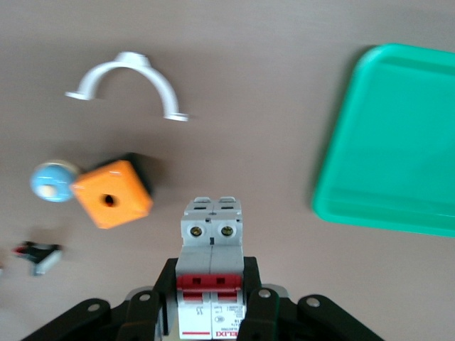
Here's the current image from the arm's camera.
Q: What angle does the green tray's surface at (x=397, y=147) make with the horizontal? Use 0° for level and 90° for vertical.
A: 0°
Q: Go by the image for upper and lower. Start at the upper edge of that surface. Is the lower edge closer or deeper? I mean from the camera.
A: deeper
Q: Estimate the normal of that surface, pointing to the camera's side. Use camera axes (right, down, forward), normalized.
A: x=0.00, y=0.43, z=-0.90
